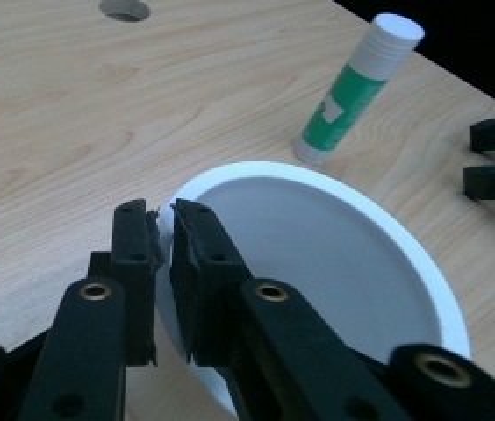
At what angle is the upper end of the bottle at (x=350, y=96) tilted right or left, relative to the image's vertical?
36° right
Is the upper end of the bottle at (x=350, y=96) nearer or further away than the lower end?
Nearer
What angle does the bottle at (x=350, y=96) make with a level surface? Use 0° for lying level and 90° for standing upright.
90°
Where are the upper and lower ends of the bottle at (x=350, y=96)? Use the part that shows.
(x=407, y=18) and (x=303, y=160)
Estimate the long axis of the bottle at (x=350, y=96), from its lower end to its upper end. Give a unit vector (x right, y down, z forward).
(0.37, -0.58, -0.72)
